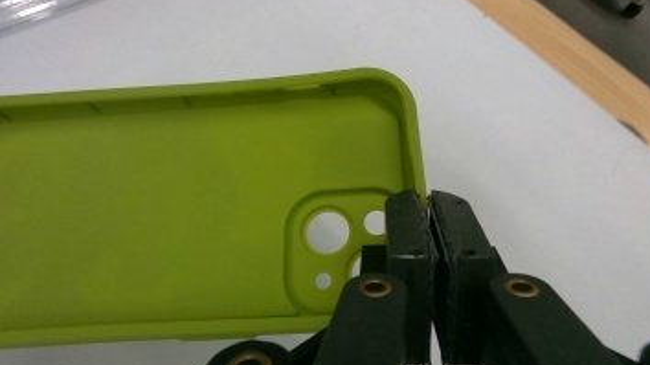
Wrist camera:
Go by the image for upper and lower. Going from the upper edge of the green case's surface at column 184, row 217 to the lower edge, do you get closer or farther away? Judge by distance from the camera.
closer
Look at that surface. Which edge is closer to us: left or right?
right
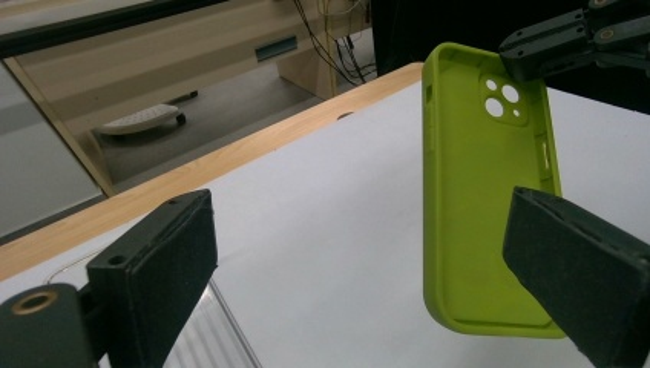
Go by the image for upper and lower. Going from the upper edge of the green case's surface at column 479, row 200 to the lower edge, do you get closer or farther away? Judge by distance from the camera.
closer
